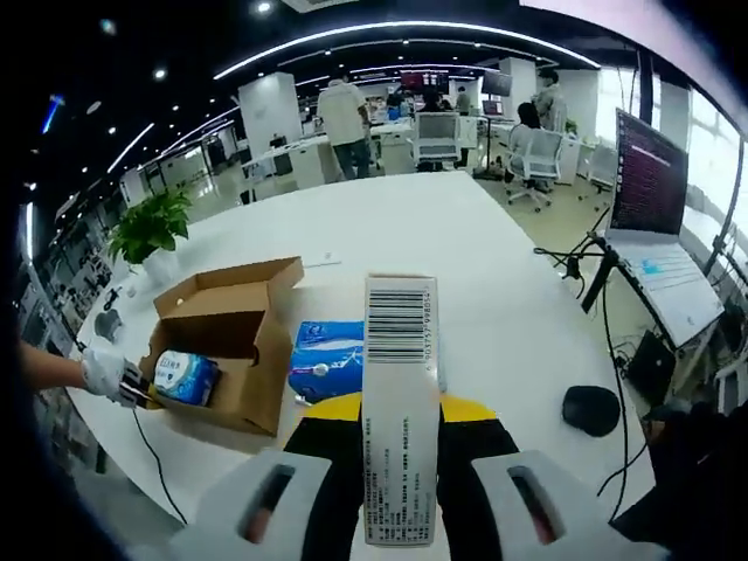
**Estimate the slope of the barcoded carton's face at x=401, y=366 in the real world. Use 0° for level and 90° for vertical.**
32°

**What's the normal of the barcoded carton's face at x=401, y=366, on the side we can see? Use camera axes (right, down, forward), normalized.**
[-0.05, -0.31, -0.95]

